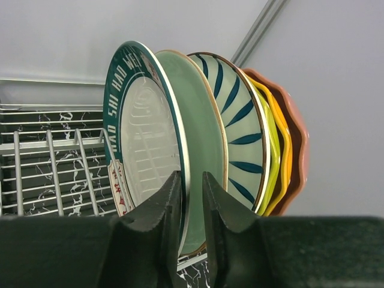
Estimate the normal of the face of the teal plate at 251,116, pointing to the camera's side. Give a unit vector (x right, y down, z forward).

(-0.79, 0.03, -0.61)

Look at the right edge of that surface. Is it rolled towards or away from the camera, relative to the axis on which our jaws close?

towards

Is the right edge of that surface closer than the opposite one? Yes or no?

yes

